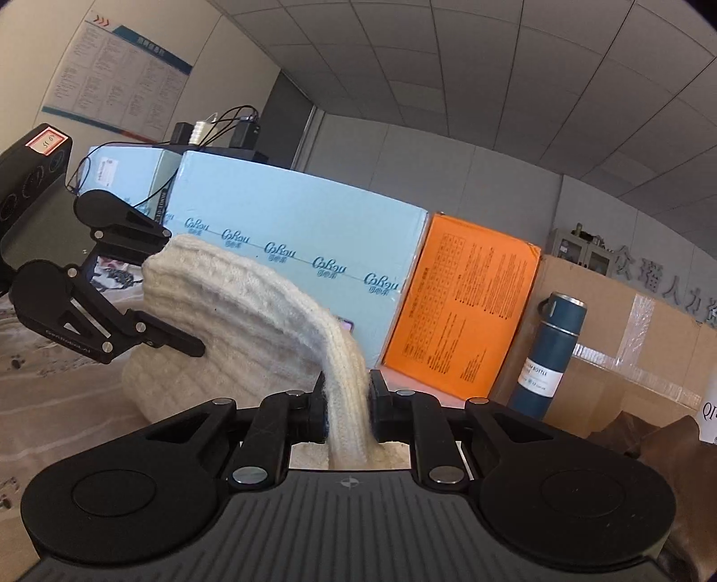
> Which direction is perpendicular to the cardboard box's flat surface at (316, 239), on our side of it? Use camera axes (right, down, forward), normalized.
x=-0.09, y=0.10, z=-0.99
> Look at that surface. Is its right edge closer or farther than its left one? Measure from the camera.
closer
